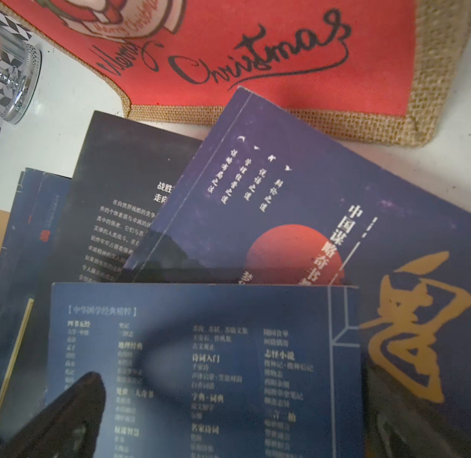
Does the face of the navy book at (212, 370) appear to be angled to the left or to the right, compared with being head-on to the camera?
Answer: To the left
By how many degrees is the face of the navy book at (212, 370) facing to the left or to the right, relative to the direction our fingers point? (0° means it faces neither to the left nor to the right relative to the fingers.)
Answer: 15° to the left
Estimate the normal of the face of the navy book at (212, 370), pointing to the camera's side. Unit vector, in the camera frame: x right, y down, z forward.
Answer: x=-0.11, y=-0.15, z=-0.98
